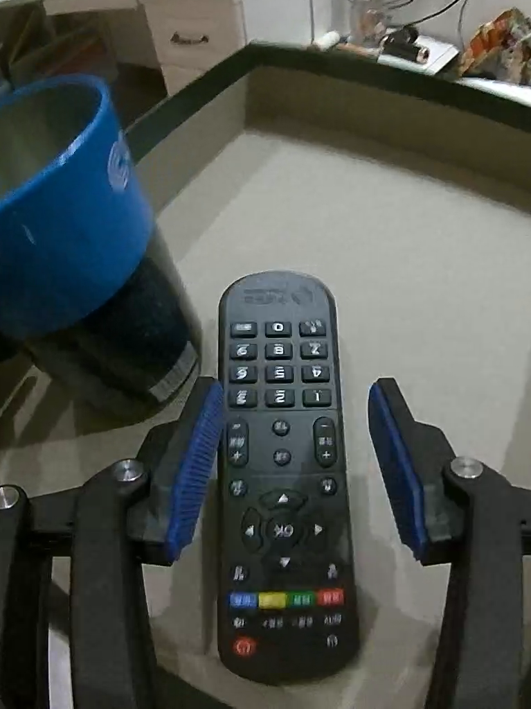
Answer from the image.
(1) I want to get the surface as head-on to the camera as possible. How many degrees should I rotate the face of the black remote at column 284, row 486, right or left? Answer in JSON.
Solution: {"turn": "right", "degrees": 1}
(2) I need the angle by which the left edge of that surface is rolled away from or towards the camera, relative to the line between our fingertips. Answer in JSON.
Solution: {"direction": "none", "degrees": 0}
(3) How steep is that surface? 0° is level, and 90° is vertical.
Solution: 4°
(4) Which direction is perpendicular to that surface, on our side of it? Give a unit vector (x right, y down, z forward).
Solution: (-0.05, -0.42, -0.90)
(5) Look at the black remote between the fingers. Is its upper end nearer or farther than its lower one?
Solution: farther
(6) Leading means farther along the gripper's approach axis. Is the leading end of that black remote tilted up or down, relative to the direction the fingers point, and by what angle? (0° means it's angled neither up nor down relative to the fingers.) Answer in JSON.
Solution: {"direction": "up", "degrees": 41}
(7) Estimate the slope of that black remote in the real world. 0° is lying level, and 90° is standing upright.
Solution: 2°
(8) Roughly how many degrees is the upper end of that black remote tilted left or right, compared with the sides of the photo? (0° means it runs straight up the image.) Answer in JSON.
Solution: {"direction": "left", "degrees": 2}
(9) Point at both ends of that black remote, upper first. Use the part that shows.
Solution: column 275, row 271 and column 292, row 683
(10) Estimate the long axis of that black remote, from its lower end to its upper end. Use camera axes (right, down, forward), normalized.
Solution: (-0.01, -0.91, 0.42)
